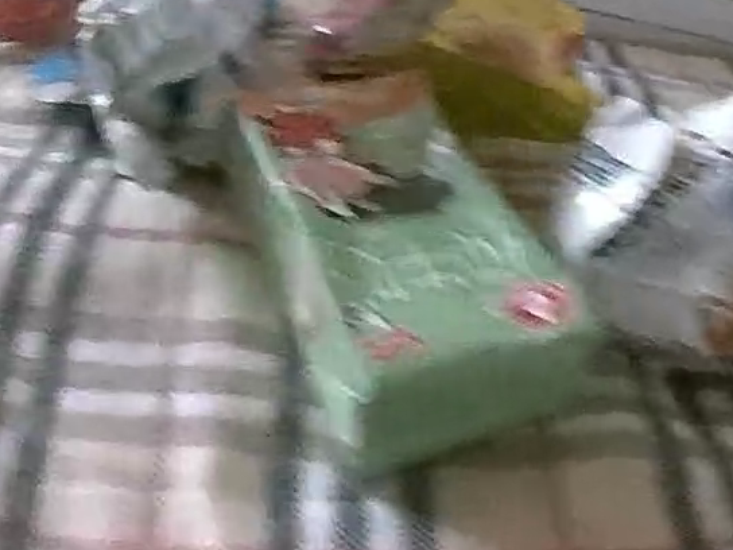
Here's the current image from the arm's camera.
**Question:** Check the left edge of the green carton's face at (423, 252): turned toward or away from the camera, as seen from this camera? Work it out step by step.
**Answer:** Normal (right, down, forward): [0.07, -0.69, -0.72]
Result: toward the camera

